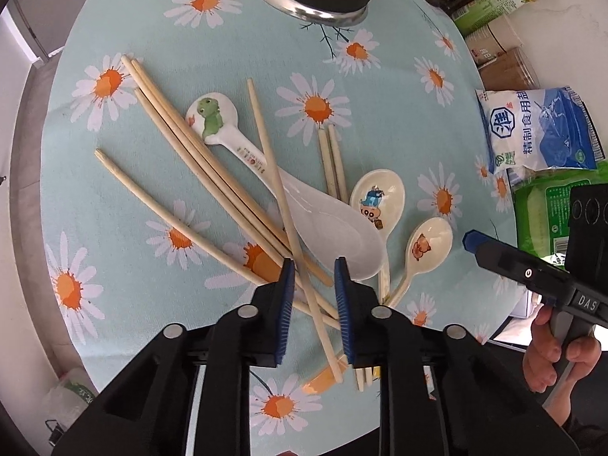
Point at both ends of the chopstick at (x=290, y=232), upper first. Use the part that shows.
(x=250, y=78) and (x=340, y=382)

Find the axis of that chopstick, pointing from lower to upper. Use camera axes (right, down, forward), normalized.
x=-0.28, y=-0.96, z=-0.02

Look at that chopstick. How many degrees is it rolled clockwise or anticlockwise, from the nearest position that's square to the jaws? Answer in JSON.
{"direction": "anticlockwise", "degrees": 18}

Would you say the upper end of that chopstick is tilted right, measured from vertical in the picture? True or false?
false

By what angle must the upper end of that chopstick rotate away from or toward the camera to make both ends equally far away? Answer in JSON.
{"turn": "away", "degrees": 2}

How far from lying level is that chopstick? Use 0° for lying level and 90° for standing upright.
4 degrees

